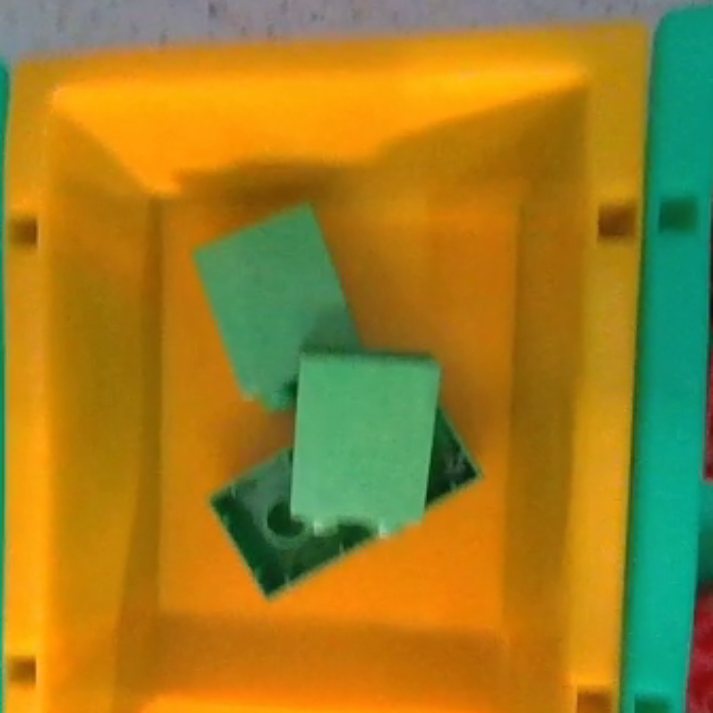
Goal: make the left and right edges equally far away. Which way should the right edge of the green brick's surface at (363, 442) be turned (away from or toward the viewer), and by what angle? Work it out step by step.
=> Normal (right, down, forward): x=0.01, y=0.00, z=-1.00
Result: Turn it 1 deg toward the viewer
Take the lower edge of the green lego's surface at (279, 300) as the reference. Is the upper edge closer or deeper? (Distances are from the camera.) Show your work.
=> Normal (right, down, forward): x=0.02, y=-0.10, z=-0.99
Result: Deeper
